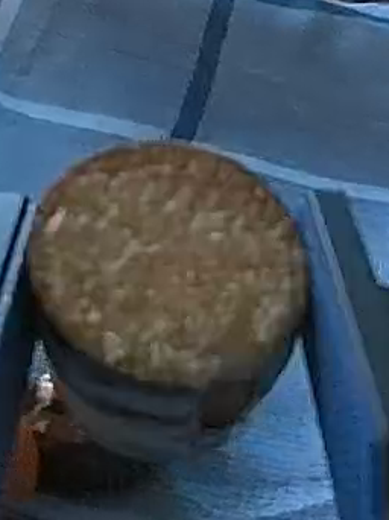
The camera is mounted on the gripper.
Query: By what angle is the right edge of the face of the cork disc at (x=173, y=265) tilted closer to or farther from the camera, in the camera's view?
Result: farther by 6 deg
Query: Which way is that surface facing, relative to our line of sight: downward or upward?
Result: up
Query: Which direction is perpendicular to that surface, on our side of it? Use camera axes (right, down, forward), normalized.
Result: x=0.11, y=-0.47, z=-0.88
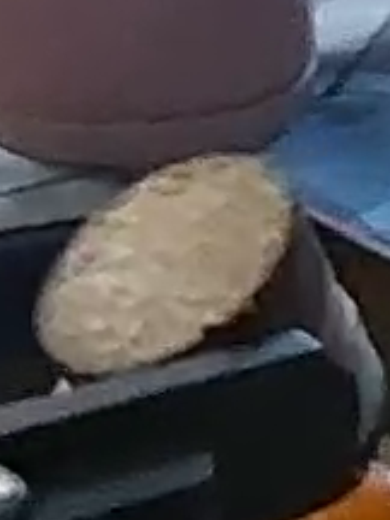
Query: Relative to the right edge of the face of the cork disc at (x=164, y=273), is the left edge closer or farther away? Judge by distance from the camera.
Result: farther away
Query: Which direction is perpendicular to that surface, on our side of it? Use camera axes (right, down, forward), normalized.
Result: x=-0.45, y=-0.68, z=-0.58
